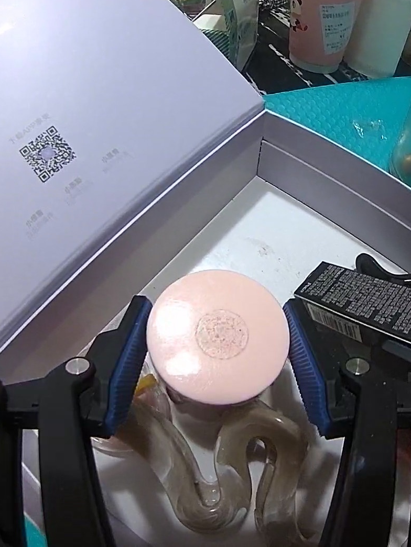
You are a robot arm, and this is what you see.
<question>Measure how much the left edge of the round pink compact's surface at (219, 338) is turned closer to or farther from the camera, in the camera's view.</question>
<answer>Closer by 6°</answer>
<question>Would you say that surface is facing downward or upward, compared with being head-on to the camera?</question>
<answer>Up</answer>
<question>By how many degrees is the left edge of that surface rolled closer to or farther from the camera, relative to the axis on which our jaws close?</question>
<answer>Closer by 4°</answer>
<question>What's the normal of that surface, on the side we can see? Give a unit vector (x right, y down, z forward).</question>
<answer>[0.06, -0.41, -0.91]</answer>
